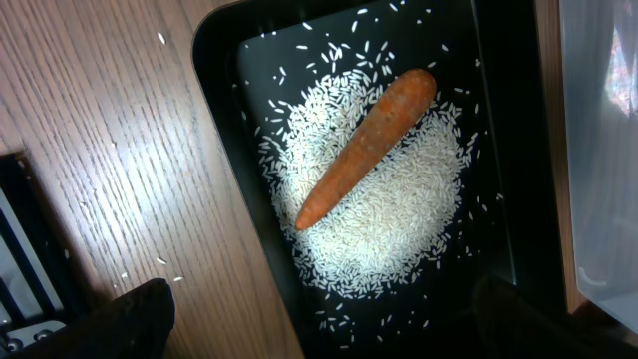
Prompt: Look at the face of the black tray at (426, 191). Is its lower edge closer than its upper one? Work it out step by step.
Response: Normal (right, down, forward): [0.10, 0.24, -0.97]
Result: Nope.

